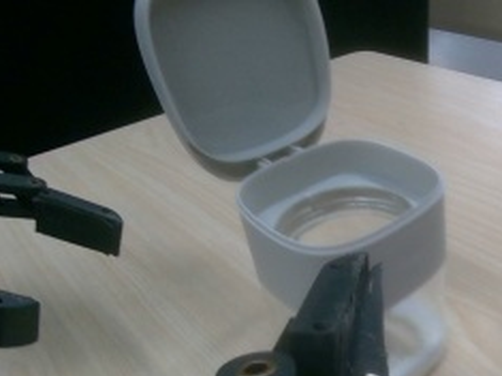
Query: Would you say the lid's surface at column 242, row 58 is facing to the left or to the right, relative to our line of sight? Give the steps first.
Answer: Normal (right, down, forward): [0.52, 0.28, -0.81]
Result: Right
